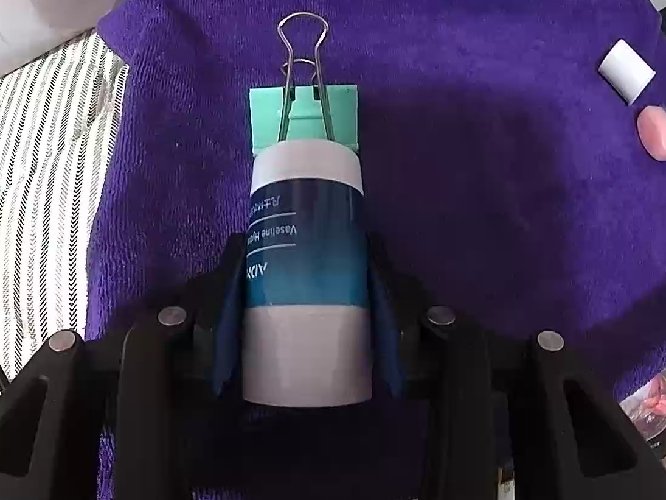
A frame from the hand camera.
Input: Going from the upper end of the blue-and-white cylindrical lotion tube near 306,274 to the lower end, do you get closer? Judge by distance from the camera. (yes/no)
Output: Yes.
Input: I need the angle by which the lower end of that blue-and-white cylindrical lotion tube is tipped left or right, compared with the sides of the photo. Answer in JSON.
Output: {"direction": "right", "degrees": 1}
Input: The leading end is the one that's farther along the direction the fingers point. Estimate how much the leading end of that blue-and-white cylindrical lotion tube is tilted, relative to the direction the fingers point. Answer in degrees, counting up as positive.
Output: 44
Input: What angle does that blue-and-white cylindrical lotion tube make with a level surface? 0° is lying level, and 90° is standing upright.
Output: 1 degree.
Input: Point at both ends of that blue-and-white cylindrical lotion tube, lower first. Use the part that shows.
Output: 309,407 and 303,139
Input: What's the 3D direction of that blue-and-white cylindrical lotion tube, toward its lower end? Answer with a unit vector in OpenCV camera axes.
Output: [0.05, 0.97, -0.25]
